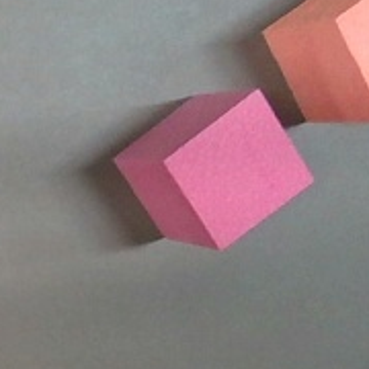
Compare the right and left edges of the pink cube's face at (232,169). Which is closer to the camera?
Left
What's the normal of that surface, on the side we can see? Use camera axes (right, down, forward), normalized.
(0.48, 0.08, -0.88)
